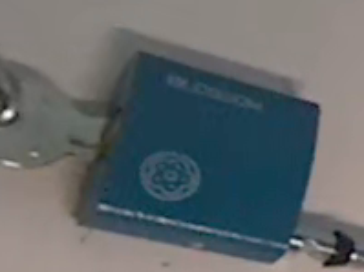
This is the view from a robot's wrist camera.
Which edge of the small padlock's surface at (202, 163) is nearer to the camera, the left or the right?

left

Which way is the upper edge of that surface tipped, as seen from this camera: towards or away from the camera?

away

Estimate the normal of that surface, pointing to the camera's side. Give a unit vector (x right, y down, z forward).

x=0.31, y=-0.39, z=-0.87

